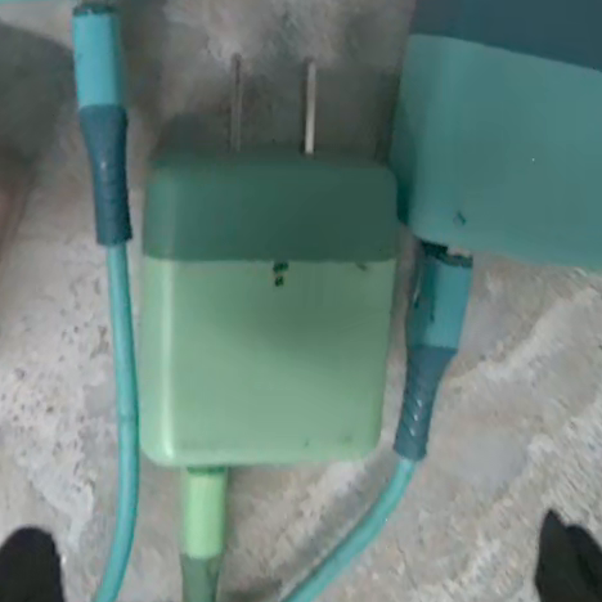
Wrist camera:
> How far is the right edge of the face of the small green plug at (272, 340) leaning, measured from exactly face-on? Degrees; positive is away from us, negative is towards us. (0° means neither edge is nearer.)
8
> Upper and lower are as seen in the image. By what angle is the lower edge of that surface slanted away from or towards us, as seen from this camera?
away from us by 20°
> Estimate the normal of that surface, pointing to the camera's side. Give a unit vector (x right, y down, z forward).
(0.17, 0.30, -0.94)
